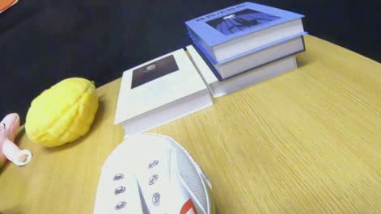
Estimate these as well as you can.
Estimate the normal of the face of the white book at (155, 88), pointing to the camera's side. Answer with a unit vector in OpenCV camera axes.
[-0.36, -0.78, -0.51]
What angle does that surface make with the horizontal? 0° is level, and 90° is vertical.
1 degree
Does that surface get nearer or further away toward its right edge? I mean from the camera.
nearer
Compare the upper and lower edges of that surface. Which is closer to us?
the lower edge
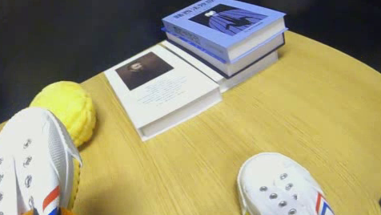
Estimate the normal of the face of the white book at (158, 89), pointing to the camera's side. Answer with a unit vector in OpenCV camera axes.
[-0.23, -0.73, -0.65]
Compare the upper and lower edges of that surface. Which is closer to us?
the lower edge
